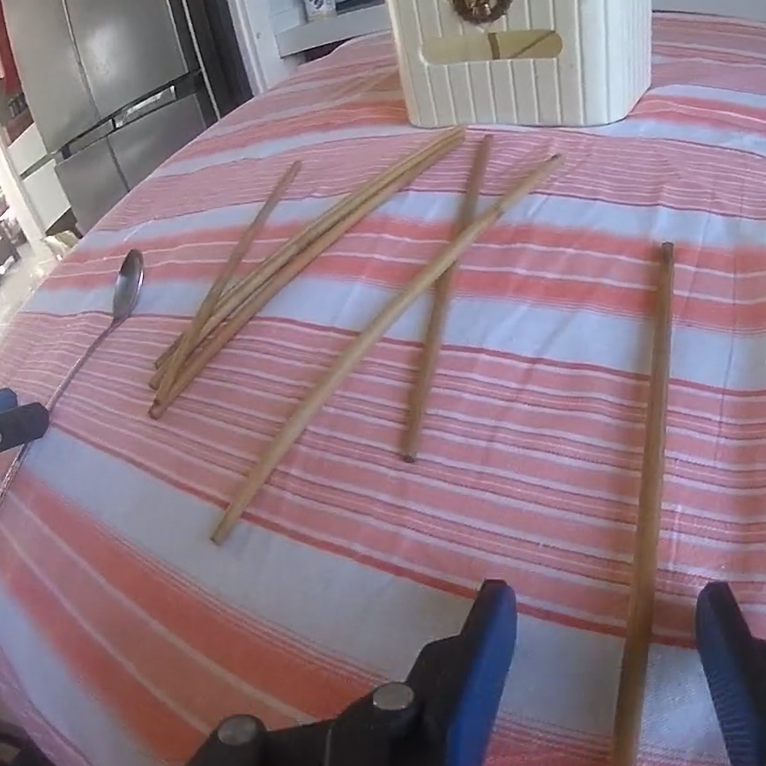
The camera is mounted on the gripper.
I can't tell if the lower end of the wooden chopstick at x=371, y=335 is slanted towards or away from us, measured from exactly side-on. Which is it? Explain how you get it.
Ends: lower x=212, y=540; upper x=559, y=156
Axis, upper to lower (right, down, forward): (-0.60, 0.71, -0.37)
Result: Towards.

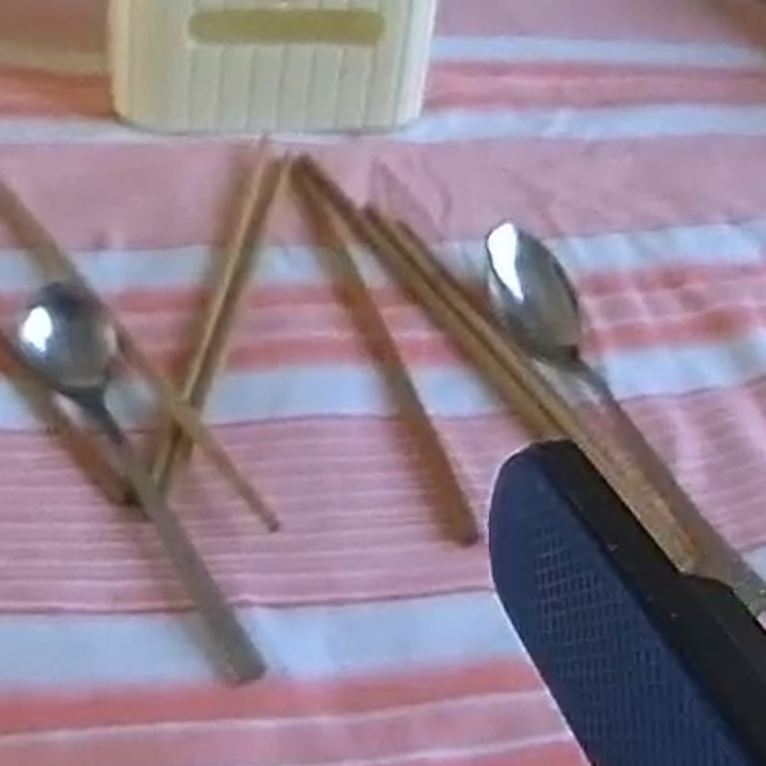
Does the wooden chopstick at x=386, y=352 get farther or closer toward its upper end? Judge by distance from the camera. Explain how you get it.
Ends: upper x=296, y=158; lower x=470, y=547
Axis, lower to upper (right, down, forward): (-0.30, -0.67, 0.68)
Result: Farther.

